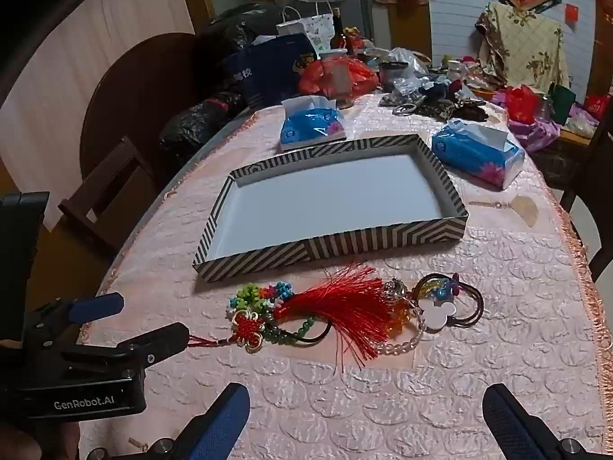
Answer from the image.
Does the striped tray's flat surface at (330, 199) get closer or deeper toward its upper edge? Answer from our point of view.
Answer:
deeper
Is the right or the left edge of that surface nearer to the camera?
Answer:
the right edge
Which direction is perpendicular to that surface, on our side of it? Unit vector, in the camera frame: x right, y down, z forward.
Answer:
[-0.27, -0.71, -0.65]
